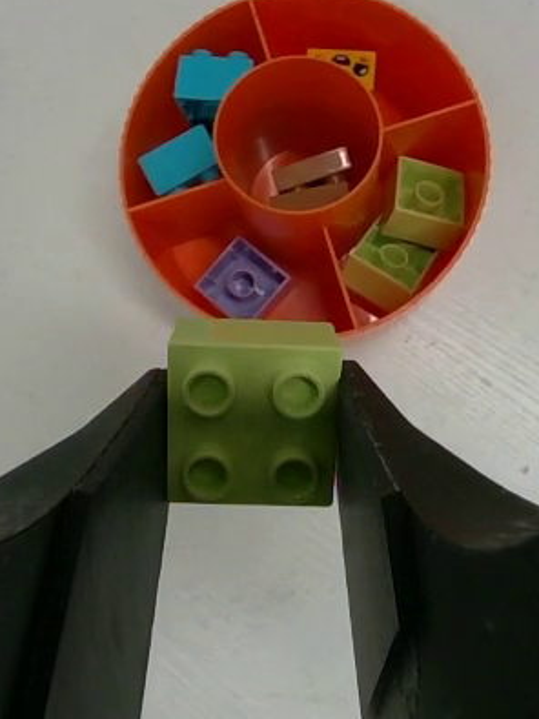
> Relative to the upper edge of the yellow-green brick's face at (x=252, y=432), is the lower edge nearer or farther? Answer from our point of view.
farther
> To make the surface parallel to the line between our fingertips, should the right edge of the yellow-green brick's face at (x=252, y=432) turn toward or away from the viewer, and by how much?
turn it toward the viewer by 4 deg
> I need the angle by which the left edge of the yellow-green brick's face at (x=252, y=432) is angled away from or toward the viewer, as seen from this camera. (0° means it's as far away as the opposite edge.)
toward by 1 deg
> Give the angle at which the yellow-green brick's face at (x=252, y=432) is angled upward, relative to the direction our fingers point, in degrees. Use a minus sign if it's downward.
37
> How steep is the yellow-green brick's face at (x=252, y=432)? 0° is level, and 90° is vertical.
24 deg
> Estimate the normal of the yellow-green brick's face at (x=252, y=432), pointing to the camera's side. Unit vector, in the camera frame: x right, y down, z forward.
(0.04, 0.32, -0.95)
